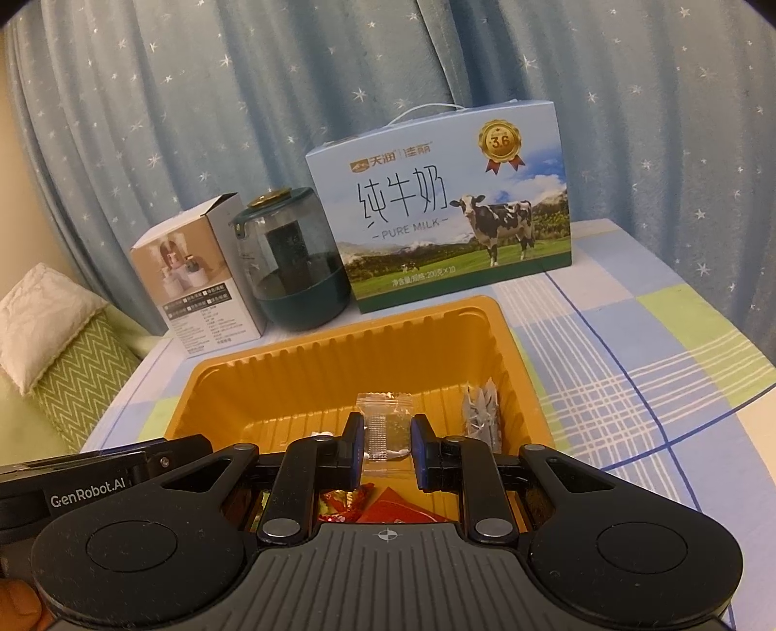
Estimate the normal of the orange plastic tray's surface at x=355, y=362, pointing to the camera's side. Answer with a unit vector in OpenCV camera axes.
x=-0.05, y=0.39, z=-0.92

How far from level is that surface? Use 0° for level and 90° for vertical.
80 degrees

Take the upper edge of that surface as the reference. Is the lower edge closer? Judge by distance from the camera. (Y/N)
N

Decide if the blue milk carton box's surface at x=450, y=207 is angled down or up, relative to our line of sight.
down

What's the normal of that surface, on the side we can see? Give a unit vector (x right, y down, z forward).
x=0.00, y=0.50, z=-0.86

